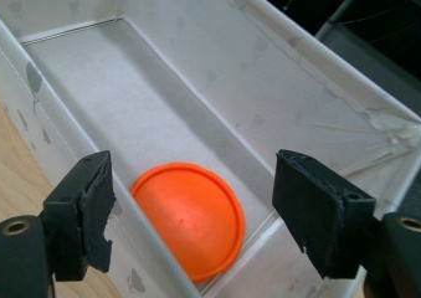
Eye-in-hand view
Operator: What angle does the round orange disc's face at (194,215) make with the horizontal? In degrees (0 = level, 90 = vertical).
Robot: 5 degrees
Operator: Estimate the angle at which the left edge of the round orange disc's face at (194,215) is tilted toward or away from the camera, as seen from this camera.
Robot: 16 degrees toward
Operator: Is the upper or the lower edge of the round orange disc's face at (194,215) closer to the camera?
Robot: lower
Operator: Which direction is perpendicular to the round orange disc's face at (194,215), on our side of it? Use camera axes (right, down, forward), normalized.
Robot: [0.31, -0.43, -0.85]
